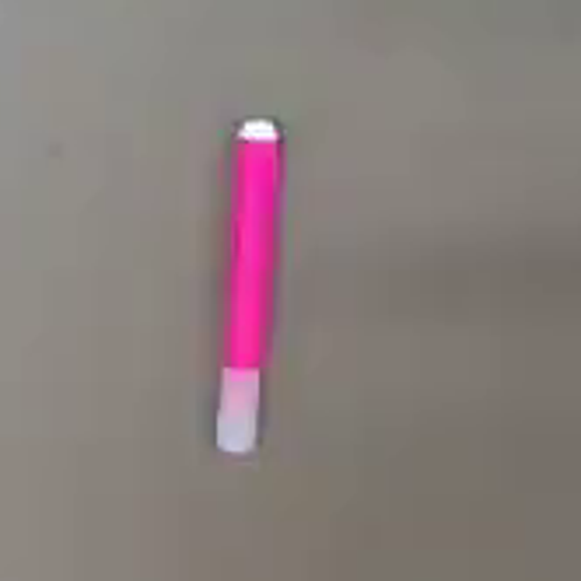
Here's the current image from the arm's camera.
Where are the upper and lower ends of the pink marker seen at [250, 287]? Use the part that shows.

[265, 120] and [235, 454]

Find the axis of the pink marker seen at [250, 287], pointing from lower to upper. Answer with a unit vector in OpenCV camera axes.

(0.09, -0.97, -0.23)

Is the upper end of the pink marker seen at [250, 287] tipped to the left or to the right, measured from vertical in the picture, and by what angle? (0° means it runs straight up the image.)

right by 5 degrees

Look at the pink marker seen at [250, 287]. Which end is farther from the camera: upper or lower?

lower

